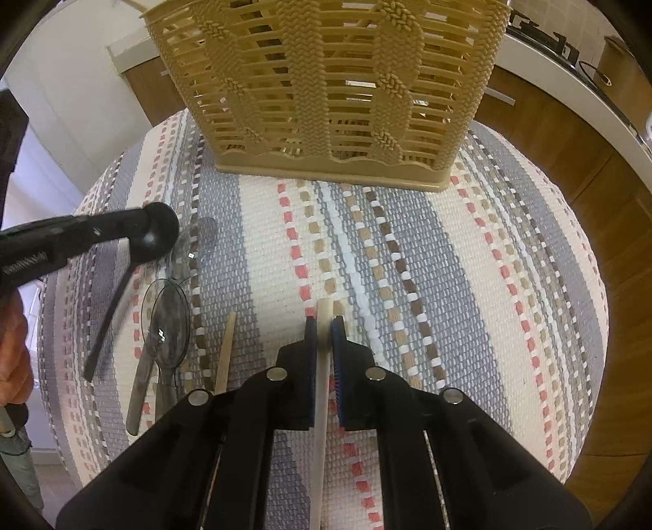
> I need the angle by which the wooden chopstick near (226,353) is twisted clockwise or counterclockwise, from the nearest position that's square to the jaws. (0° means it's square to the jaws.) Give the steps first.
Ends: upper (233,311); lower (220,394)
Axis, lower to upper (right, down, forward): x=0.11, y=-0.92, z=0.38
Fingers: x=-0.01, y=-0.25, z=0.97
Result: 8° clockwise.
